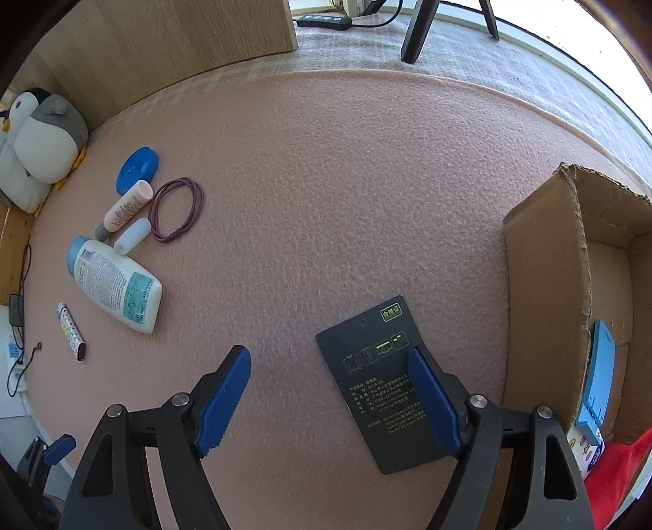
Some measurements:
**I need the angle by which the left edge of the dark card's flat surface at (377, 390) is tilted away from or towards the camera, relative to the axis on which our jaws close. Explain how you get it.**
Normal (right, down, forward): (-0.14, -0.19, -0.97)
Line between the fingertips: (1.00, 0.00, 0.00)
Result: Away from the camera by 8°.

